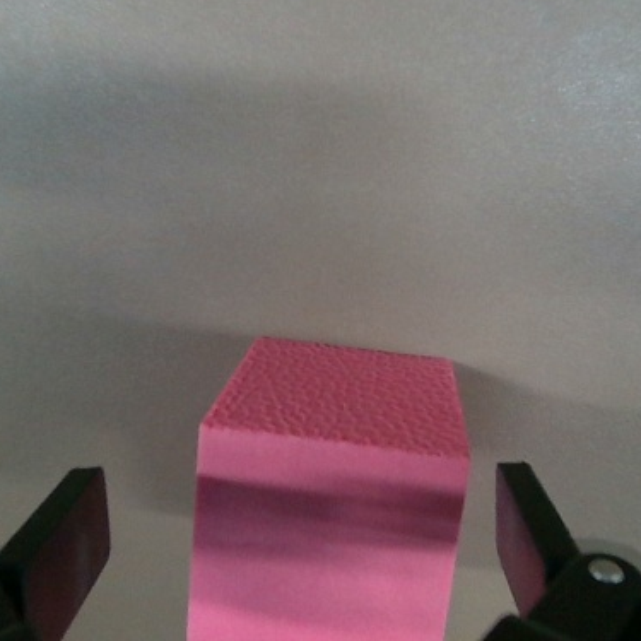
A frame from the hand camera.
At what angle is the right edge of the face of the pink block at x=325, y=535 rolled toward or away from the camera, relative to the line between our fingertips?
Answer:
5 degrees toward the camera
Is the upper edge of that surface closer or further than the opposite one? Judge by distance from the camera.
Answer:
closer
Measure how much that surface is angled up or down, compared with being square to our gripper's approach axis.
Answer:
1 degree down
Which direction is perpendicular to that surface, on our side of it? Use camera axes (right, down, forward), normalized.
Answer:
[-0.11, 0.27, -0.96]
